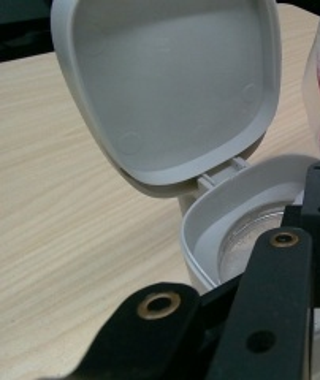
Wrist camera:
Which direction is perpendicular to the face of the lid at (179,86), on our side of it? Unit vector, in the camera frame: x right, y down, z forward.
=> x=0.50, y=0.44, z=-0.75
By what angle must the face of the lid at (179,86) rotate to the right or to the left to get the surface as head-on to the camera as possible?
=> turn it 32° to the left
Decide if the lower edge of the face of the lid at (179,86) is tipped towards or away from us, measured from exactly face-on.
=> away from us
